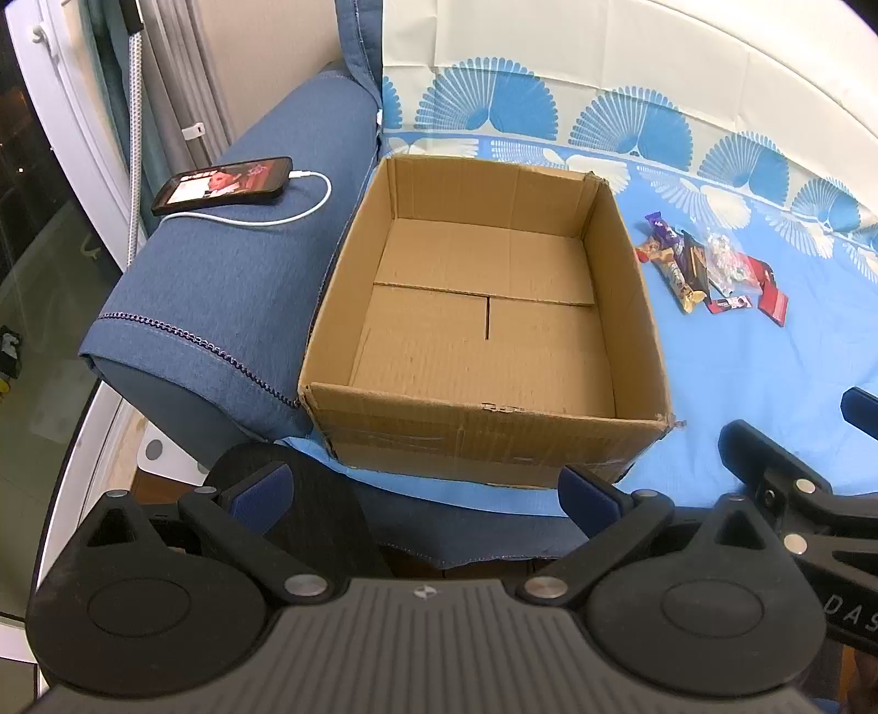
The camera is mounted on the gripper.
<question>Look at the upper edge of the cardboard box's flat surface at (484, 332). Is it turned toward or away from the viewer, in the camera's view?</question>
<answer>Away.</answer>
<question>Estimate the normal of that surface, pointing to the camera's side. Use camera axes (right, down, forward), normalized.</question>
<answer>[0.01, -0.57, -0.82]</answer>
